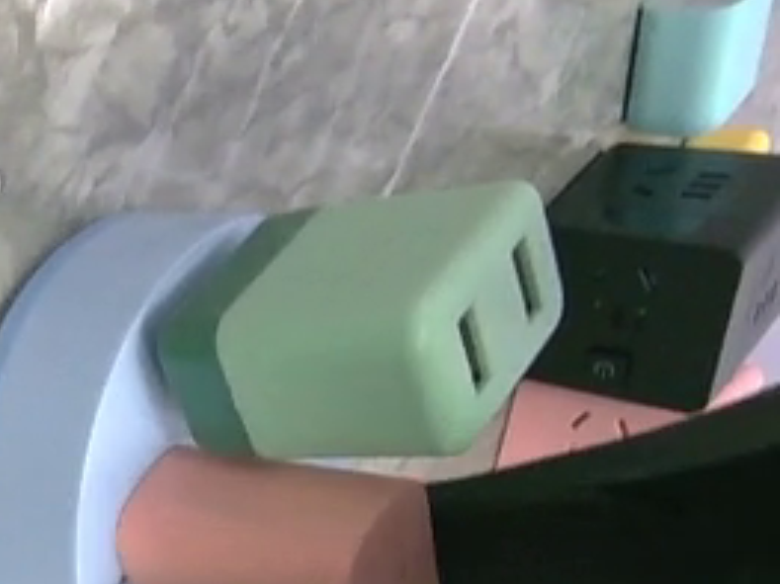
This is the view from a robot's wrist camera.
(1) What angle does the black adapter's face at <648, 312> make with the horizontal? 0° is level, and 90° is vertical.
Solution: 90 degrees
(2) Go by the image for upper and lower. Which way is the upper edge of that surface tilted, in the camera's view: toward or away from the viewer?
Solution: toward the viewer
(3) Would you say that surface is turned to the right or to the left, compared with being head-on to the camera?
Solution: to the left
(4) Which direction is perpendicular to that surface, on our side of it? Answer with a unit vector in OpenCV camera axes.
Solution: x=-0.45, y=0.43, z=-0.78
